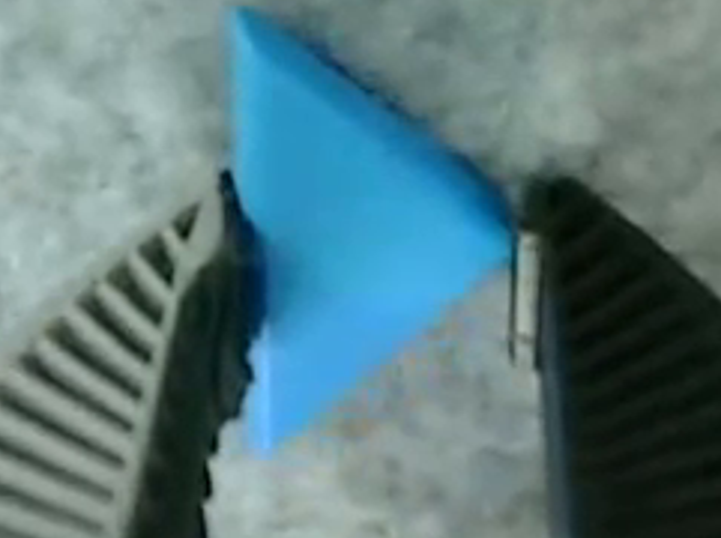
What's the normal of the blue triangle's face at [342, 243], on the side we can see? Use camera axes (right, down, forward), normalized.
[-0.06, 0.67, -0.74]
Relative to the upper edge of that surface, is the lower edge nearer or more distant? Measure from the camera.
more distant
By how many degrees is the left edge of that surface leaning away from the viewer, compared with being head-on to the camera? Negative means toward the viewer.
5
